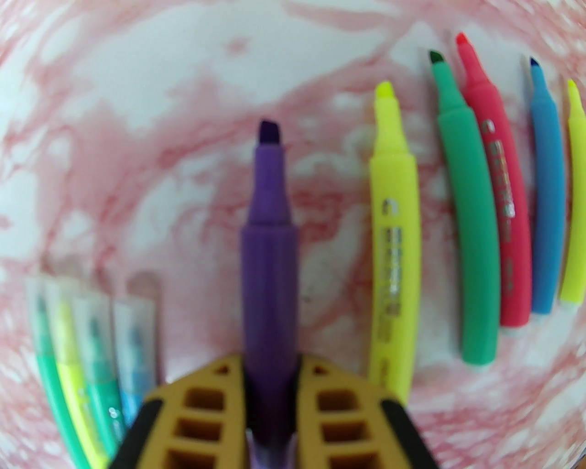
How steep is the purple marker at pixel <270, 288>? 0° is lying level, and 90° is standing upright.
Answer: 0 deg
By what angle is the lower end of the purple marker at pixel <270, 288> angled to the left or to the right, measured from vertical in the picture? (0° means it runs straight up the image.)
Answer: right by 1 deg
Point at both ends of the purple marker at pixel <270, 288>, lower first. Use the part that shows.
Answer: <273, 450> and <267, 119>
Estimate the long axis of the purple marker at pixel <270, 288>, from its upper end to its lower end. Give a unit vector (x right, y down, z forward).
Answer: (0.01, 1.00, 0.05)
